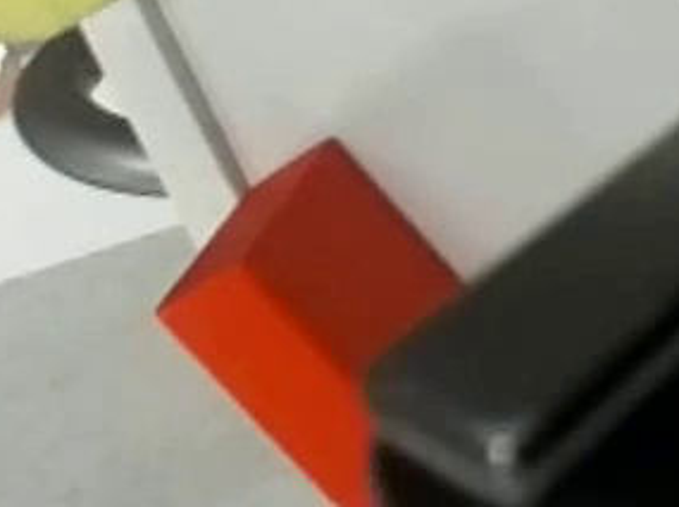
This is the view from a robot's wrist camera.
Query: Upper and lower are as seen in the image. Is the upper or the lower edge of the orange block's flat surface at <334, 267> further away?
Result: upper
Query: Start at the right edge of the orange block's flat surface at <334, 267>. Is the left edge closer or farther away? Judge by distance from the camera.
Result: closer
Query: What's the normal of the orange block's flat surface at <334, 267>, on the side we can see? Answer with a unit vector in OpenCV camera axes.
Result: (0.63, -0.48, -0.61)
